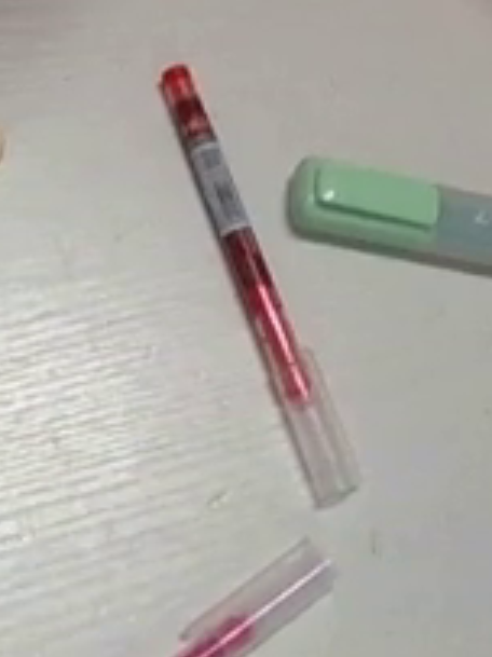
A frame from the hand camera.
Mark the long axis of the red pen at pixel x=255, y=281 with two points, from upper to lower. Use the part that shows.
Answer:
x=170, y=68 and x=342, y=499
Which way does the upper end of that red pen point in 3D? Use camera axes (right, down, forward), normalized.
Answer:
(-0.36, -0.92, 0.16)
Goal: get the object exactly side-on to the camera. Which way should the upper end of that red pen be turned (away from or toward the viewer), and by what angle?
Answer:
Turn it 11 degrees toward the viewer.
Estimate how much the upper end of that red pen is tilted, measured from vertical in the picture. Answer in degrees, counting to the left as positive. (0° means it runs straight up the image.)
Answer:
22
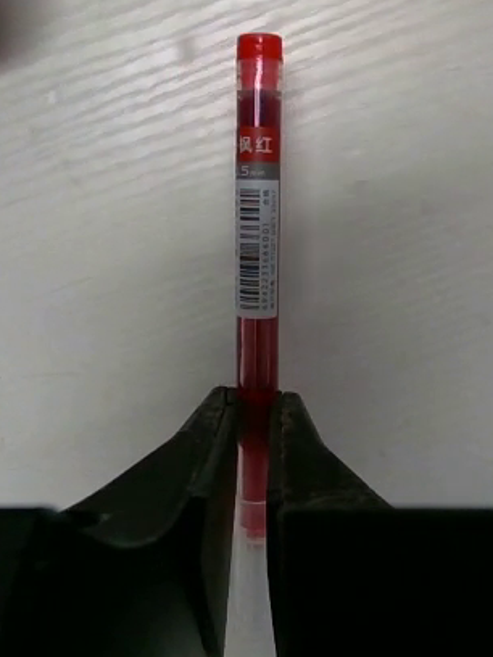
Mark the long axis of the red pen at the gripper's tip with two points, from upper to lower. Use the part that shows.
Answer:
x=261, y=34 and x=253, y=537
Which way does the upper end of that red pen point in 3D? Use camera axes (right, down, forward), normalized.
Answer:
(0.01, -0.97, -0.24)
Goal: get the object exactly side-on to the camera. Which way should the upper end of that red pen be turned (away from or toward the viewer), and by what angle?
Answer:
Turn it 12 degrees away from the viewer.
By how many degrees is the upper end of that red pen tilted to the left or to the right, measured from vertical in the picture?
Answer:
1 degree right.
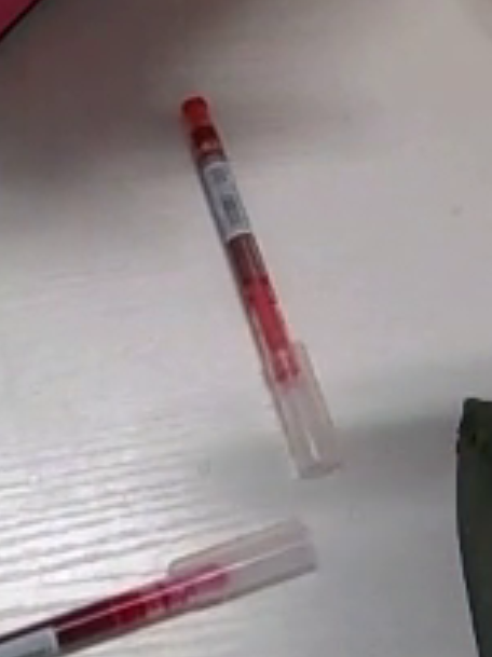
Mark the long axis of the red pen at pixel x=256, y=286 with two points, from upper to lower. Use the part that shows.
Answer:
x=187, y=99 and x=324, y=474
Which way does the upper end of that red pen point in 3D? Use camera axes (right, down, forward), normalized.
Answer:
(-0.32, -0.89, 0.33)
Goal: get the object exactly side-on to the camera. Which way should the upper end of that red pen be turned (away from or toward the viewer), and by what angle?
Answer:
Turn it 22 degrees toward the viewer.
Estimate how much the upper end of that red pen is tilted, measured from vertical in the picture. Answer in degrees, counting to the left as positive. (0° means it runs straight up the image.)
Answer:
20
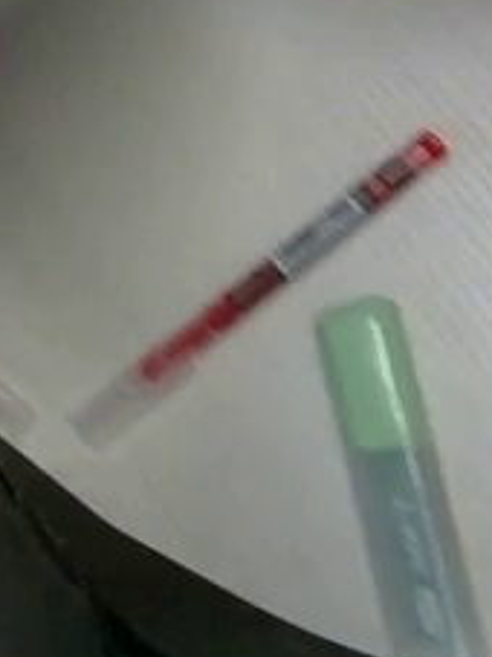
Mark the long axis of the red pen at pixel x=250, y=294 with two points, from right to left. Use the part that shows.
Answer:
x=438, y=137 and x=80, y=434
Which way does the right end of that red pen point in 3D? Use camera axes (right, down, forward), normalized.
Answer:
(0.75, -0.65, -0.13)
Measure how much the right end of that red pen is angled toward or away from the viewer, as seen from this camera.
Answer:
6 degrees toward.
